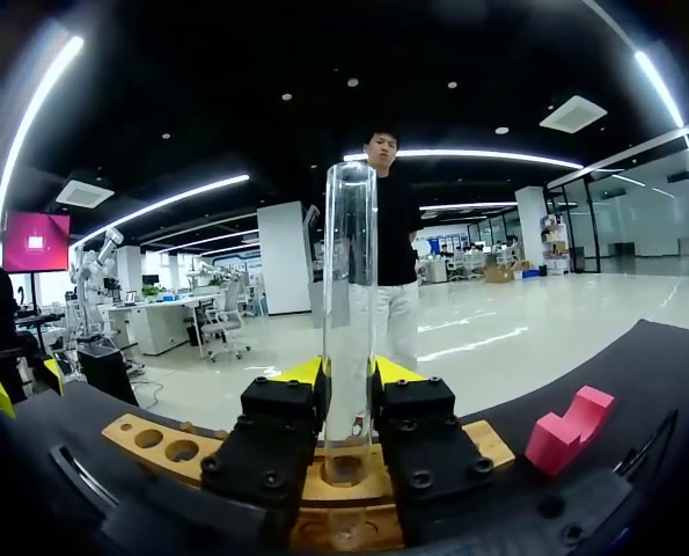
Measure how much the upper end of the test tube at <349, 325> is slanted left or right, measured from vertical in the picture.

0 degrees

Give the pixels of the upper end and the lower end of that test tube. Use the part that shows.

<350, 162> and <349, 486>

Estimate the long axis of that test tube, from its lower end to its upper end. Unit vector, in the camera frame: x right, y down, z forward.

(0.01, -1.00, 0.02)

